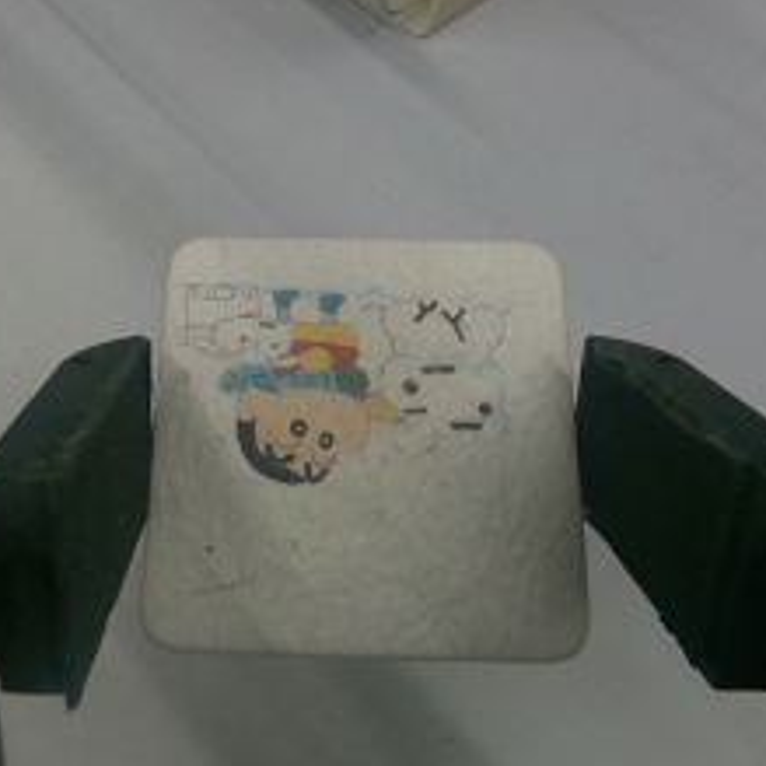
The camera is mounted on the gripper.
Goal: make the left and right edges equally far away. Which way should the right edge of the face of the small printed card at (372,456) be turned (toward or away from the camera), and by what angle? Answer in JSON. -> {"turn": "toward", "degrees": 5}
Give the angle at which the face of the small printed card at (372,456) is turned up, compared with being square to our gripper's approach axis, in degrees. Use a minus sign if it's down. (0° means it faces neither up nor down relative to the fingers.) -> 33
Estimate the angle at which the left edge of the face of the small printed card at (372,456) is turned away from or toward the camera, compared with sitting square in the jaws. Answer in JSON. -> {"direction": "none", "degrees": 0}
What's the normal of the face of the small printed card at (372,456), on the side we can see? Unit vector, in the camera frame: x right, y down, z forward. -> [0.11, -0.22, -0.97]
